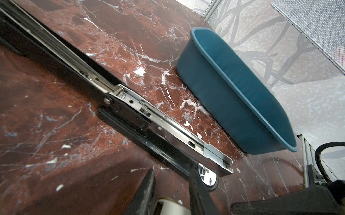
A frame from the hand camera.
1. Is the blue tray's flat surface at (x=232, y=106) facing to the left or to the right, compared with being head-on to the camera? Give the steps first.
Normal (right, down, forward): [-0.61, 0.52, -0.60]
Result: left
